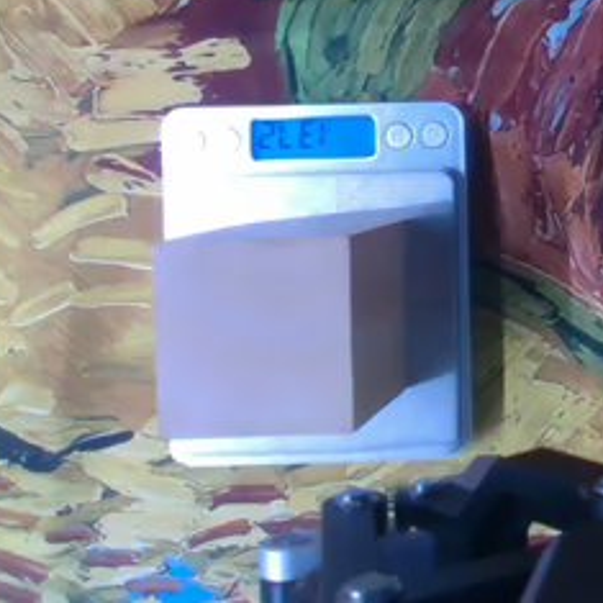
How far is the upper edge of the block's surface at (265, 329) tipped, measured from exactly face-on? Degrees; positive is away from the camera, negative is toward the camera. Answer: -10
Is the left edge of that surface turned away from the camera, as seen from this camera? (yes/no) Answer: Yes.
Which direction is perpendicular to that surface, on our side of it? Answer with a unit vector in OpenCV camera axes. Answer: x=-0.37, y=0.13, z=-0.92
